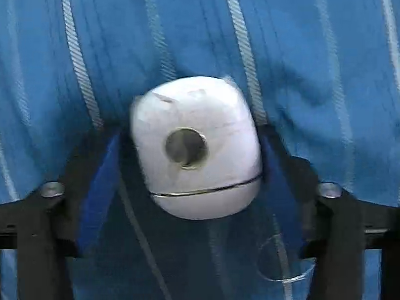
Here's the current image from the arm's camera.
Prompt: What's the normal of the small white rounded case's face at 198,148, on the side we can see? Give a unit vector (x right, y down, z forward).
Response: (-0.06, 0.36, -0.93)

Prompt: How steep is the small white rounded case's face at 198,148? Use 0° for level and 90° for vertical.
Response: 0 degrees

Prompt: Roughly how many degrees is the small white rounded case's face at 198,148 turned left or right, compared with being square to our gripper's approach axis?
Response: 6 degrees left

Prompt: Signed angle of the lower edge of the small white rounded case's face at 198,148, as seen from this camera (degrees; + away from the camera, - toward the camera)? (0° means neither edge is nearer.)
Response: 21

